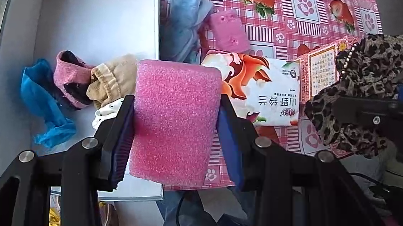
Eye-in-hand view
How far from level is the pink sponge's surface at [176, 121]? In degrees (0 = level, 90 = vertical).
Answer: 17 degrees
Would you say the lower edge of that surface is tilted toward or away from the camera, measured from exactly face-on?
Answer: away
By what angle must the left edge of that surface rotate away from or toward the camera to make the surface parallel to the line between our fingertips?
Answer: turn it 1 degree toward the camera
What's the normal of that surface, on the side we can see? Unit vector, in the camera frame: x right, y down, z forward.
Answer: [0.12, 0.31, -0.94]
